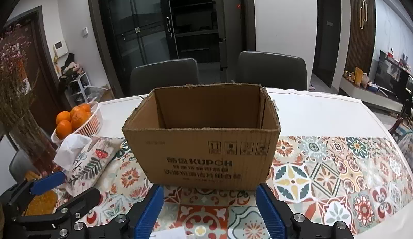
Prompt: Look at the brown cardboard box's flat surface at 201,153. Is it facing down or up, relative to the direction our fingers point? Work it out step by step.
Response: Normal (right, down, forward): x=-0.13, y=0.59, z=-0.80
Fingers: x=0.01, y=-0.10, z=0.99
Result: Down

